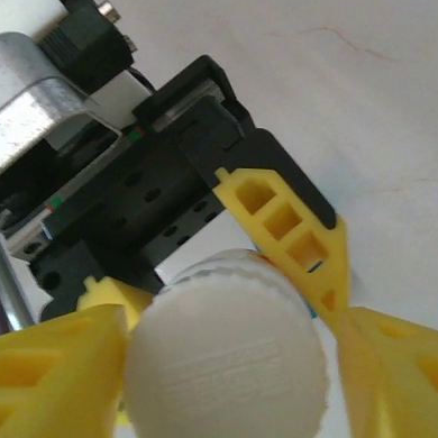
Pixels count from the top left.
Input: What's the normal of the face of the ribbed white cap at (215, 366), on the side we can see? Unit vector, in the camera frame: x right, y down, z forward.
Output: x=-0.04, y=-0.08, z=-1.00
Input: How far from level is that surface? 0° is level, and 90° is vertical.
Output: 23 deg
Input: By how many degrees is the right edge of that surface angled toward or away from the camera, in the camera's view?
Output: Toward the camera by 3 deg
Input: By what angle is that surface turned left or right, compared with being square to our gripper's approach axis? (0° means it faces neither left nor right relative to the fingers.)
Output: Left by 1 deg
